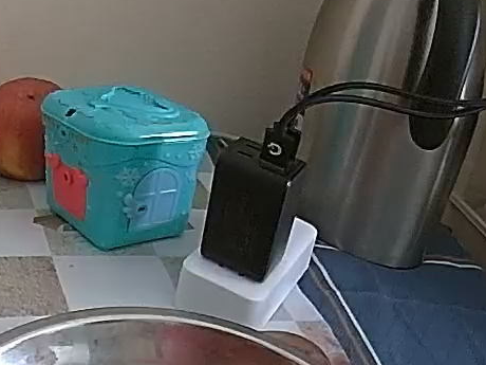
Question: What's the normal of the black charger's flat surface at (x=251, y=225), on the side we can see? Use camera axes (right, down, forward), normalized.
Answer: (-0.33, 0.34, -0.88)

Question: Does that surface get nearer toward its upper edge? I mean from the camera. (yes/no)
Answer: Yes

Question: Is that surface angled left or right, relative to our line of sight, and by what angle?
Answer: 21° left

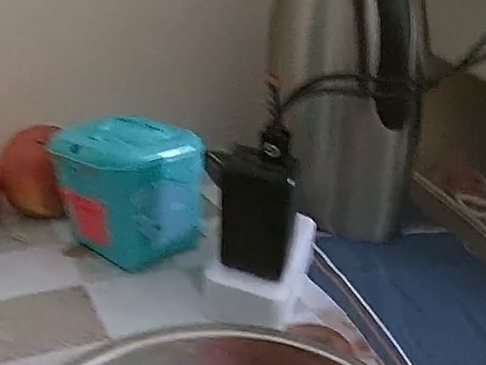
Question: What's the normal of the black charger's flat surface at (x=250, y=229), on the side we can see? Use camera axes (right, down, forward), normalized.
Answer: (-0.20, 0.39, -0.90)

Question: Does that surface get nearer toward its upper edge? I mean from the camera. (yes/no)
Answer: Yes

